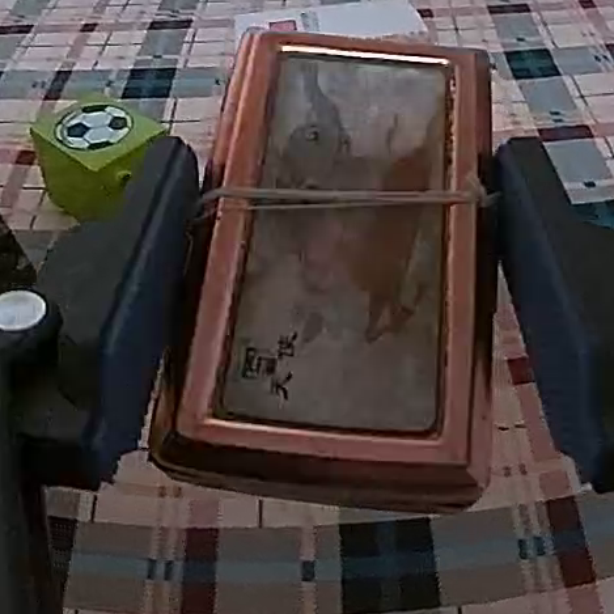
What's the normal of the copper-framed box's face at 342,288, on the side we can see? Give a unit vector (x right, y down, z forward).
(0.00, -0.37, -0.93)

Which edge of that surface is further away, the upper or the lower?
upper

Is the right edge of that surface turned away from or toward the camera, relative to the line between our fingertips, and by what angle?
away by 1°

